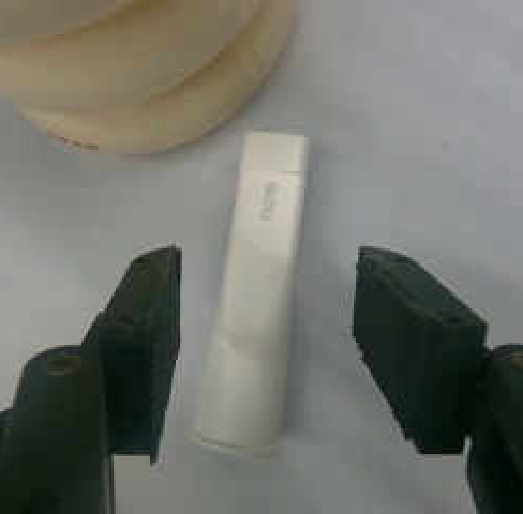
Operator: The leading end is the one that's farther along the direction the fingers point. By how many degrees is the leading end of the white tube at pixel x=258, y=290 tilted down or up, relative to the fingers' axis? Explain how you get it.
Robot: Ends: upper x=281, y=133; lower x=233, y=453
Axis, lower to upper (right, down, forward): x=0.14, y=-0.98, z=0.14
Fingers: x=-0.08, y=-0.30, z=0.95
Result: Up by 65 degrees.
